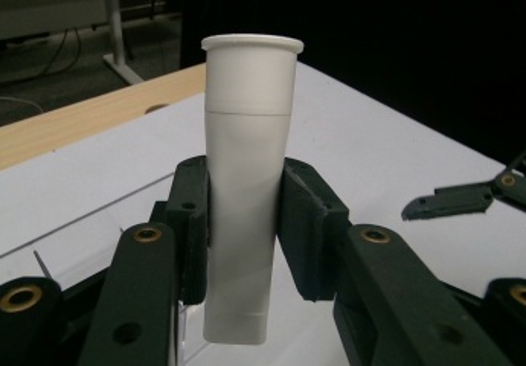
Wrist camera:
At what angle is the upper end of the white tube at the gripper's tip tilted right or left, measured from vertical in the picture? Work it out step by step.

Ends: upper (256,34); lower (233,344)
Result: Right by 4°

